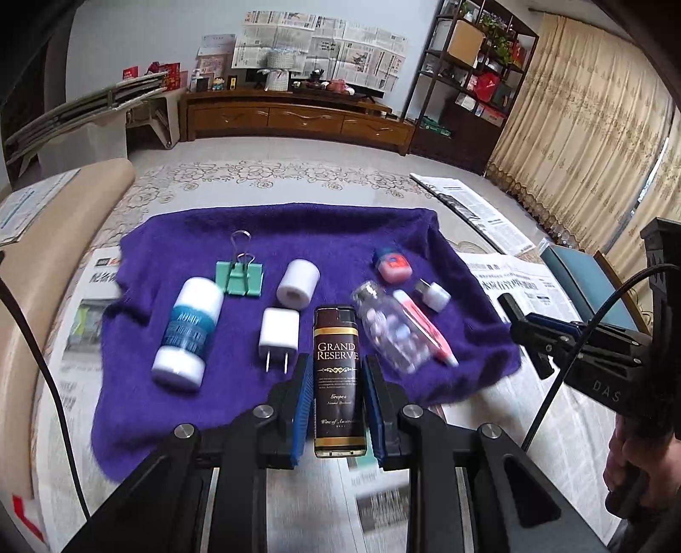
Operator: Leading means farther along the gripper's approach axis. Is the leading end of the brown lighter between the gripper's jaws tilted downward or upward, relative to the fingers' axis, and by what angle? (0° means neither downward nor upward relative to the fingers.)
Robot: 41° up
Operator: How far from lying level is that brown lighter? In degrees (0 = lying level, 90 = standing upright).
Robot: 6°
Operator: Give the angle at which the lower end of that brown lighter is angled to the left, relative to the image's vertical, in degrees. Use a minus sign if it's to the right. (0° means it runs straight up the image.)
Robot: -3
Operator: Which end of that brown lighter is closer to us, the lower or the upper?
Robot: lower
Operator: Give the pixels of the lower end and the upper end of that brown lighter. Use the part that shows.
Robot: (341, 457) and (333, 305)
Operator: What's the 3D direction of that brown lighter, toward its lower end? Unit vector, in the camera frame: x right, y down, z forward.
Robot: [0.06, 0.79, -0.61]
